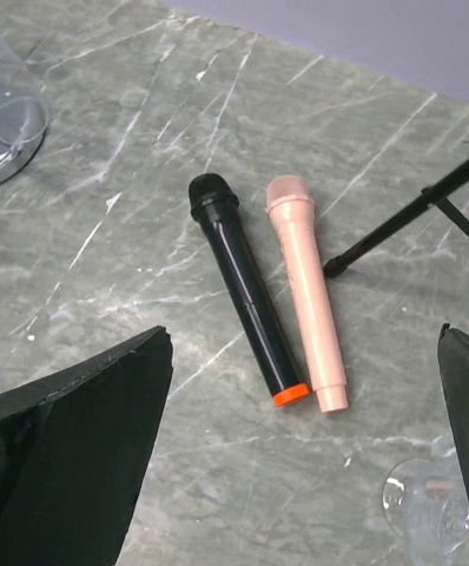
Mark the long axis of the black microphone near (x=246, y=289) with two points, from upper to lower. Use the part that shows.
(x=199, y=175) and (x=293, y=401)
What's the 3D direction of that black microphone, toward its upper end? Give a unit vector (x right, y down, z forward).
x=-0.35, y=-0.88, z=0.33
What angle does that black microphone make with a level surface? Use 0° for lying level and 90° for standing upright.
4 degrees
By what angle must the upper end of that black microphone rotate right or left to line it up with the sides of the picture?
turn it 22 degrees right
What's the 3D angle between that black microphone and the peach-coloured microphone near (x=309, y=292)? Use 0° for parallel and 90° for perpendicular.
11 degrees
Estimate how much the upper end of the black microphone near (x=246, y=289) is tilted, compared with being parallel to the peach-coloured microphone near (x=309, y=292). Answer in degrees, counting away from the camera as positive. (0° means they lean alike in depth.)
1
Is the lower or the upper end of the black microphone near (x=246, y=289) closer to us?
the lower end
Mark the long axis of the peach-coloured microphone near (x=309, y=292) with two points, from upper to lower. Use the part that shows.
(x=283, y=176) and (x=335, y=410)
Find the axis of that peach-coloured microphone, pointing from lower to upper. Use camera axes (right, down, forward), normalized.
x=-0.16, y=-0.94, z=0.31
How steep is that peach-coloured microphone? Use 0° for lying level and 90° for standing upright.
4 degrees
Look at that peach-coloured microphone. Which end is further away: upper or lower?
the upper end
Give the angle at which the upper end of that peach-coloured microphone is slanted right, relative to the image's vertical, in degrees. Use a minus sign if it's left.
-13
